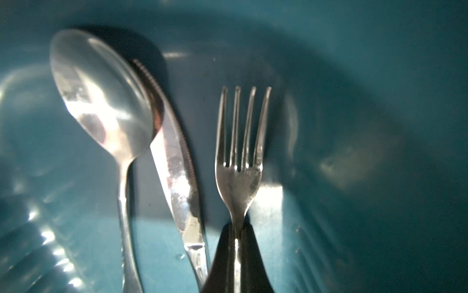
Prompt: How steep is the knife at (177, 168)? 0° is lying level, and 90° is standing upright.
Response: 1°

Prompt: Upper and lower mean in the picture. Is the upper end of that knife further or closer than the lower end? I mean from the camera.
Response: closer

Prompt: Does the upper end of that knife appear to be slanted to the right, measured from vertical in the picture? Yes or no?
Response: no

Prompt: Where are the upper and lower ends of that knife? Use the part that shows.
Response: (152, 58) and (204, 287)

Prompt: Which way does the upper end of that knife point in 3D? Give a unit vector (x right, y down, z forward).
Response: (-0.09, -0.92, -0.38)

